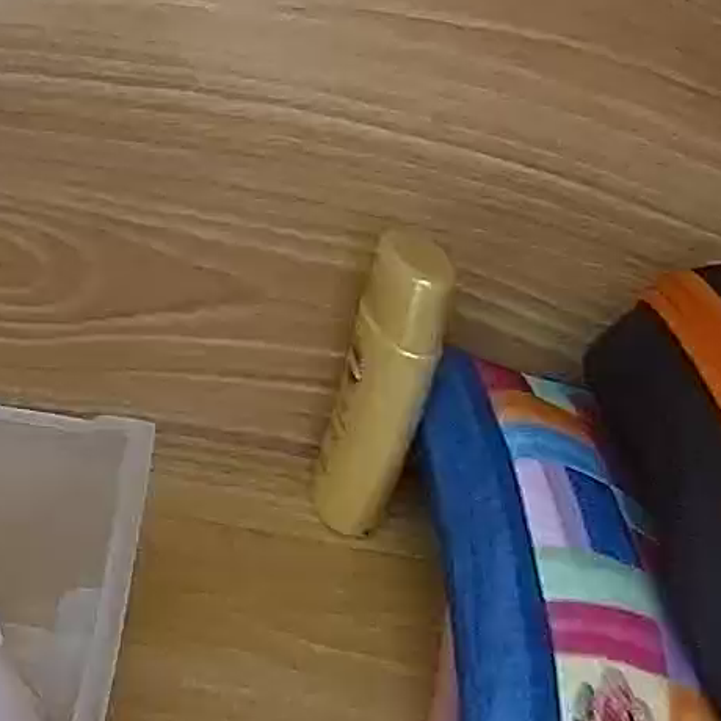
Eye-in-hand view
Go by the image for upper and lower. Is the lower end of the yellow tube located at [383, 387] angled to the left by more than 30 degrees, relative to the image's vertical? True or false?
false
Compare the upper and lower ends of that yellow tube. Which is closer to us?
the upper end
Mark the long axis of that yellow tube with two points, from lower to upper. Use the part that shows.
[337, 535] and [420, 237]
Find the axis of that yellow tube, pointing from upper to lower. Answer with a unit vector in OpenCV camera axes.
[-0.25, 0.85, 0.46]
